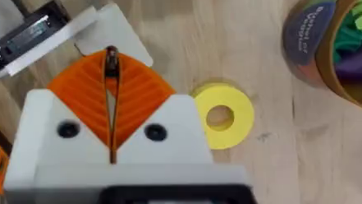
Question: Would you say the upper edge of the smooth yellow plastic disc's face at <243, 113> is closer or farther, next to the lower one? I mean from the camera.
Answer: Closer

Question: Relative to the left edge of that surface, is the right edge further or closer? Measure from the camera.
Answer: Further

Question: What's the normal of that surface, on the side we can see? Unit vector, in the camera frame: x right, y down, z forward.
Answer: x=0.24, y=0.32, z=-0.92

